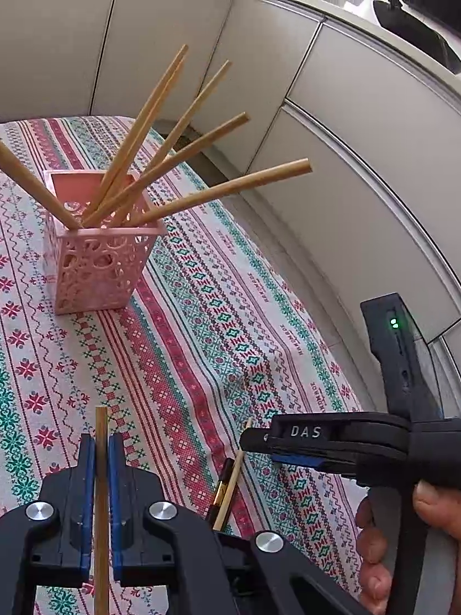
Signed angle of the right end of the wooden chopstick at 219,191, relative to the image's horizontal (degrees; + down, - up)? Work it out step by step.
Ends: right 310,165; left 129,224
Result: -18
